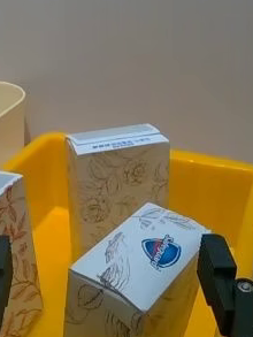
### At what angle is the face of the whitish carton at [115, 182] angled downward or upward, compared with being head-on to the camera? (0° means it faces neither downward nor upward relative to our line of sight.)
downward by 28 degrees

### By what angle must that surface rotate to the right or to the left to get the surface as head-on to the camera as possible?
turn it to the left by 21 degrees

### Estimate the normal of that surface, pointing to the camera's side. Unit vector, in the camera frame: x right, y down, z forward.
[0.34, 0.42, -0.84]

